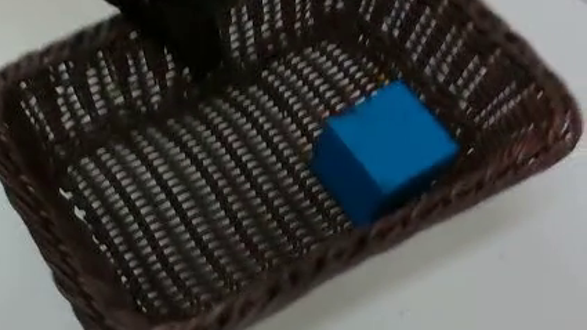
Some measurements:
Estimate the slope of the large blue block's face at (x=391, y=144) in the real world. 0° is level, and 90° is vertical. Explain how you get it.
Normal (right, down, forward): x=0.10, y=-0.60, z=-0.79
Up: x=0.18, y=-0.62, z=-0.77
Result: 5°.
